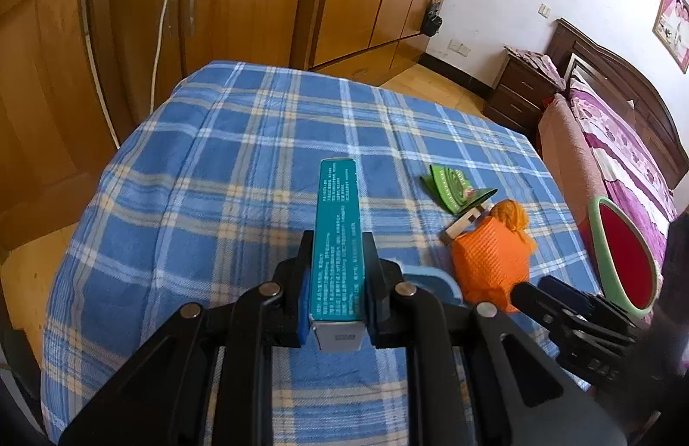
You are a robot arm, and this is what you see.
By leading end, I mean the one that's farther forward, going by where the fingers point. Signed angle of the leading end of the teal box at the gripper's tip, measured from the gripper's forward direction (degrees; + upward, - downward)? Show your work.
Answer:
Ends: upper x=338, y=158; lower x=336, y=351
Axis, lower to upper (right, down, forward): x=-0.01, y=-0.77, z=0.64
Fingers: x=-0.02, y=-0.45, z=0.89
Result: 24
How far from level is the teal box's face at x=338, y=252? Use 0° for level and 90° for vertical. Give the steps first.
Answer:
Normal (right, down, forward): x=-0.04, y=-0.65, z=-0.76
Up: x=0.23, y=-0.52, z=-0.82
Result: 17 deg.
